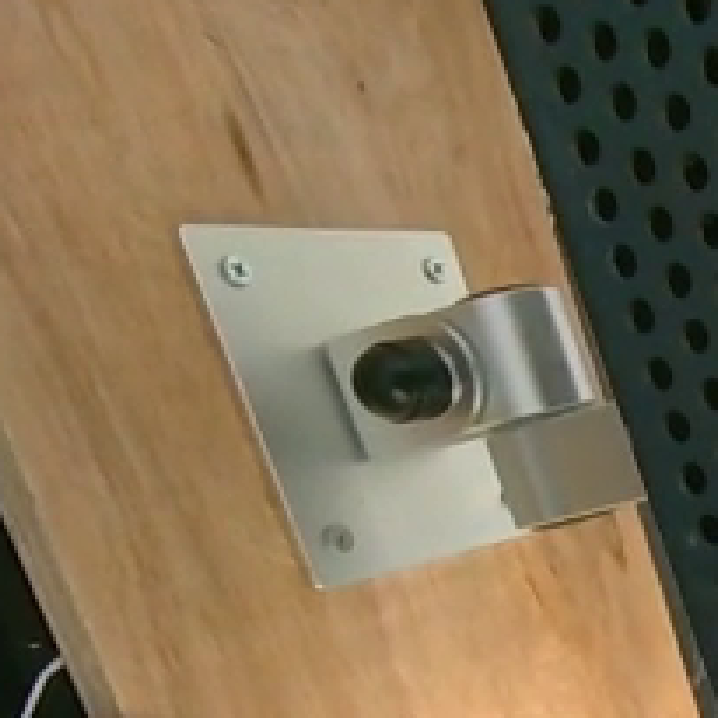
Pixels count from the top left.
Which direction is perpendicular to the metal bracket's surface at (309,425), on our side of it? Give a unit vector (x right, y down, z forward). x=0.66, y=-0.27, z=-0.70
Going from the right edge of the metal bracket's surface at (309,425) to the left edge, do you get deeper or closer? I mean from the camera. closer
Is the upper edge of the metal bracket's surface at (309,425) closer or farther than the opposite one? farther
